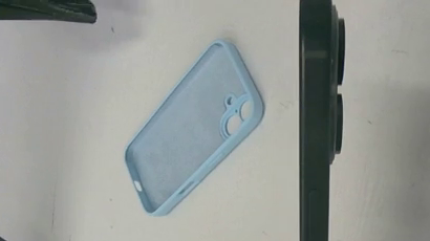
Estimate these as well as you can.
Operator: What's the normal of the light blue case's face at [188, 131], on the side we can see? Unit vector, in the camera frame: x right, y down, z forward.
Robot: x=-0.71, y=-0.17, z=-0.68
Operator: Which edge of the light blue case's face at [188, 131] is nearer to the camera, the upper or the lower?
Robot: The lower edge.
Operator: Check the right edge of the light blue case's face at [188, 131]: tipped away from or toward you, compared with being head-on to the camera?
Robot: Toward me.
